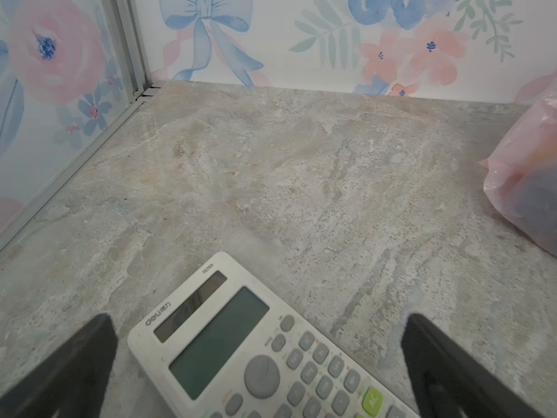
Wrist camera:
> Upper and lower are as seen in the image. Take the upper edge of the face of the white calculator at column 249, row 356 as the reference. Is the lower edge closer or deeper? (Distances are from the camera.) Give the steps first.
Normal (right, down, forward): (0.02, -0.70, -0.71)
Result: Closer
